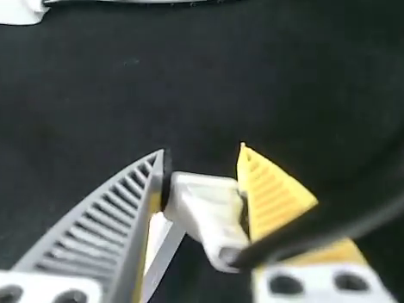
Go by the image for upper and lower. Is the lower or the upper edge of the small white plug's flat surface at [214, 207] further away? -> upper
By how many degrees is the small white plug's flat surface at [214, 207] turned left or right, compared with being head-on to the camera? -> 6° right
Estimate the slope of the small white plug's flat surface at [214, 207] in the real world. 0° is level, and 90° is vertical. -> 41°
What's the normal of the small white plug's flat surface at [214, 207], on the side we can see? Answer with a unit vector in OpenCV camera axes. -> (0.05, -0.88, -0.47)
